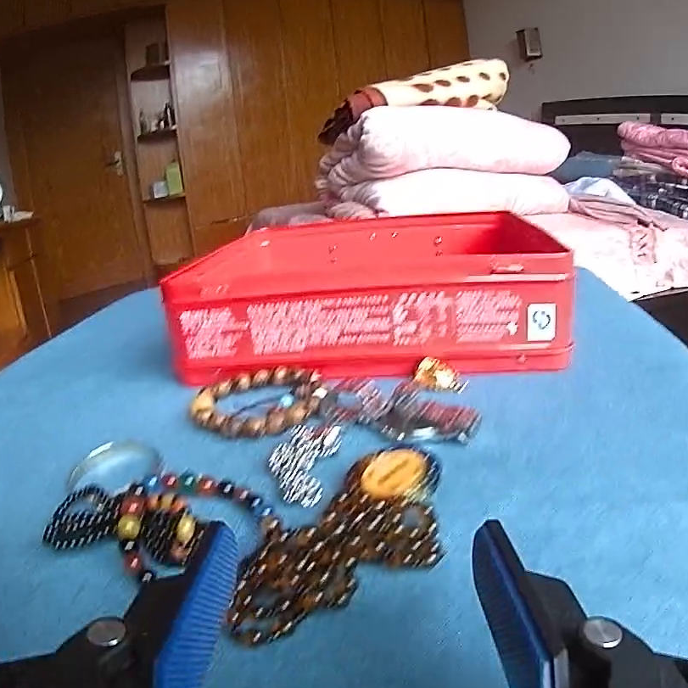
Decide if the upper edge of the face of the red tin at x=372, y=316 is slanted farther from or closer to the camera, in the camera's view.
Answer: Closer.
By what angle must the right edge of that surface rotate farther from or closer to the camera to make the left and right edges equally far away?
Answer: Turn it farther from the camera by 5°.
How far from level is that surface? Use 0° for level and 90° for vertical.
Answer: 88°.
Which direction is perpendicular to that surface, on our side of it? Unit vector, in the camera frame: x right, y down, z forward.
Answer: [-0.13, 0.32, -0.94]
